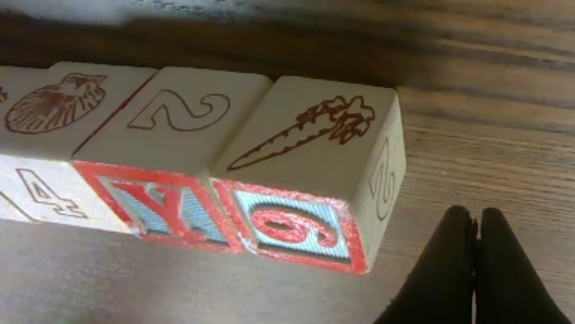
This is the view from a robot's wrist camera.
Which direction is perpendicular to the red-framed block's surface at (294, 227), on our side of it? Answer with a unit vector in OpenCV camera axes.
(-0.41, 0.75, -0.52)
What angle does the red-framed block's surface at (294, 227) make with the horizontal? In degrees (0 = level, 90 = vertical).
1 deg
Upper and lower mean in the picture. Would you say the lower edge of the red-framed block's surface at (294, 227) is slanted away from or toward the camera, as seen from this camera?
away
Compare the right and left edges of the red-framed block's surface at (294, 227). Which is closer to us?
right
